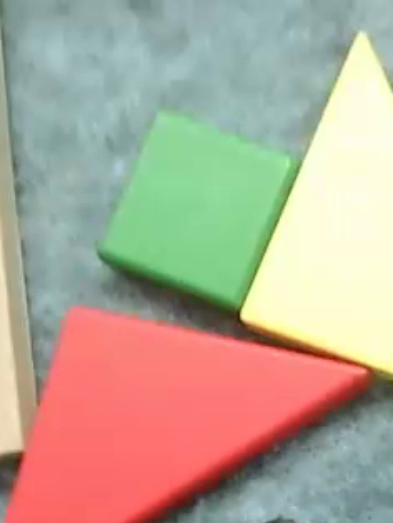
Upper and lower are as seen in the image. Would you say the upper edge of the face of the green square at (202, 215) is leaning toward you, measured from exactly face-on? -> nope
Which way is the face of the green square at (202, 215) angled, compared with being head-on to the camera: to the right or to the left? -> to the left
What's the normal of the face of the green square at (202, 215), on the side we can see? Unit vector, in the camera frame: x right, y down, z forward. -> x=-0.27, y=-0.27, z=-0.92
